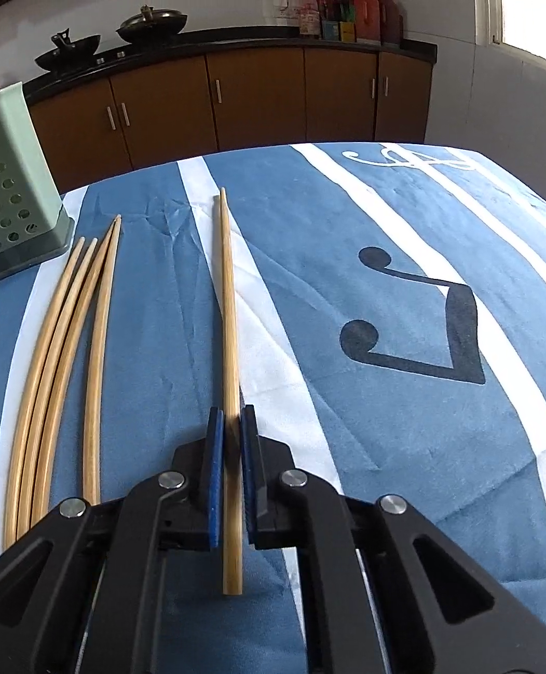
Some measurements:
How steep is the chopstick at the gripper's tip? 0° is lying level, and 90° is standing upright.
1°
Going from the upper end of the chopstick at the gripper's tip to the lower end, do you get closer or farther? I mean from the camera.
closer
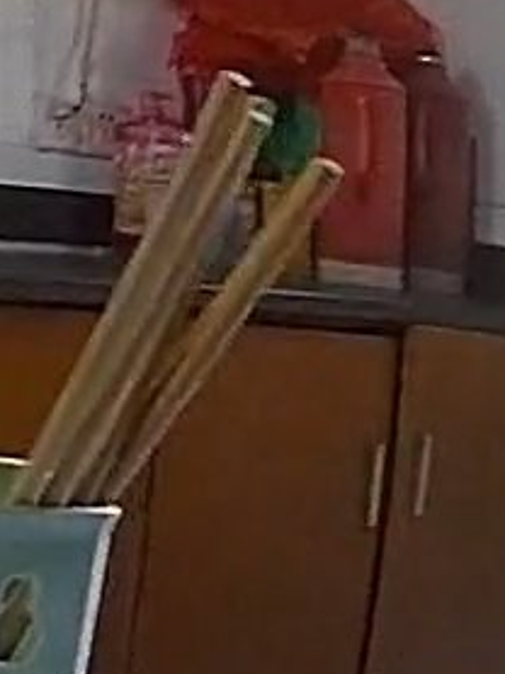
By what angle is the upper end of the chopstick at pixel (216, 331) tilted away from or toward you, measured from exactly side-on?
4° toward
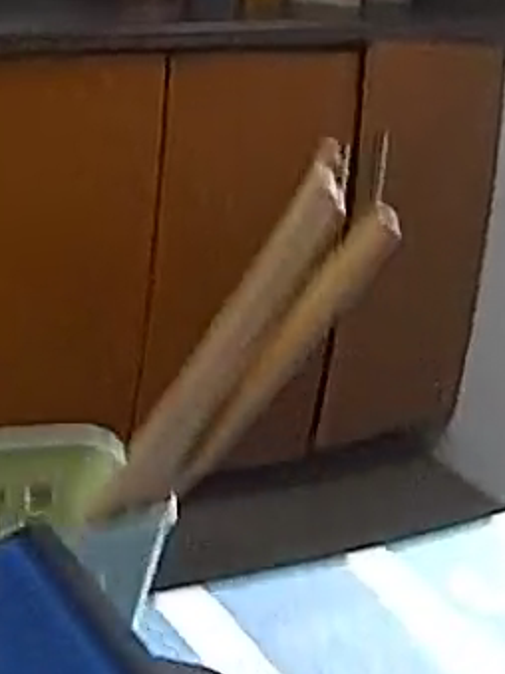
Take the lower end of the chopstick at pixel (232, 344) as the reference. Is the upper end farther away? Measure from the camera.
no
